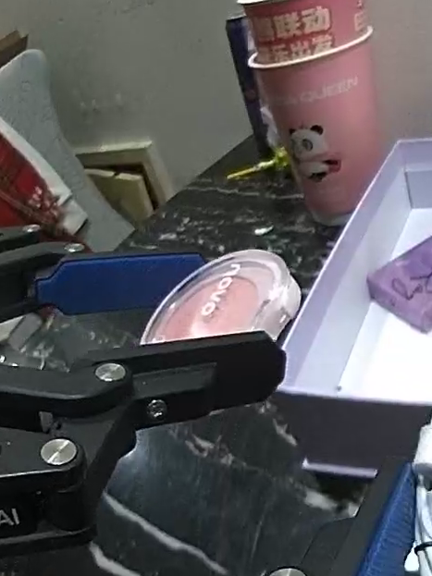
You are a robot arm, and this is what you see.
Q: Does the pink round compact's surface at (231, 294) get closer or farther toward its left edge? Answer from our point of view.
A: Farther.
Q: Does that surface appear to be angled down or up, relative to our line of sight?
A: Up.
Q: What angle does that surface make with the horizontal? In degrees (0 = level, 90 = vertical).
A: 14°.
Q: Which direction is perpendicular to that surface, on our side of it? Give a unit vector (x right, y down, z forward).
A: x=-0.56, y=-0.58, z=-0.59
